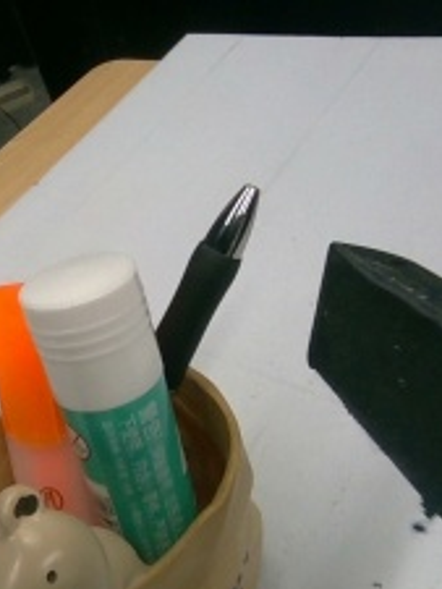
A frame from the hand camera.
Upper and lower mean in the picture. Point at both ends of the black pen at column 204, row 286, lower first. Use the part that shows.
column 158, row 382 and column 251, row 185
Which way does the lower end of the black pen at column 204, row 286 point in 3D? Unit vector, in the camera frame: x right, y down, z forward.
(-0.41, 0.88, 0.25)
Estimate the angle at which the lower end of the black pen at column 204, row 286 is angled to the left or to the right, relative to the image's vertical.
To the left by 25 deg.
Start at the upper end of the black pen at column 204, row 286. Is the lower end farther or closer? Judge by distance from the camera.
Farther.
